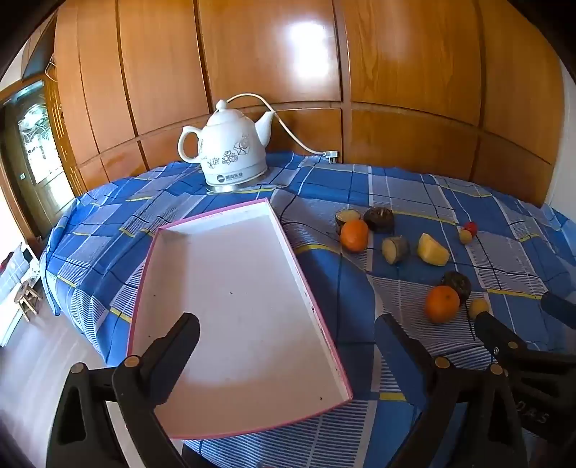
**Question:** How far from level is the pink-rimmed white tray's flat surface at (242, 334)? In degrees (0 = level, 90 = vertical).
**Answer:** 1 degree.

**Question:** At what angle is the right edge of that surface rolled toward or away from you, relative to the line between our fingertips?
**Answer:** 6 degrees toward.

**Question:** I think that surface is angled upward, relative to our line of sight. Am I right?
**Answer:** Yes.

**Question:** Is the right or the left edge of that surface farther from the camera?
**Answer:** Left.

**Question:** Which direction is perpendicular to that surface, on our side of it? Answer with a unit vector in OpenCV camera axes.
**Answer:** [-0.09, -0.79, -0.61]

